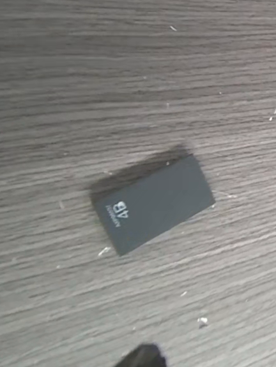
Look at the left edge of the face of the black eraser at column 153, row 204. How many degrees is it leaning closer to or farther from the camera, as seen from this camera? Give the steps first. Normal (right, down, forward): (0.16, -0.03, -0.99)
Result: 11 deg closer.
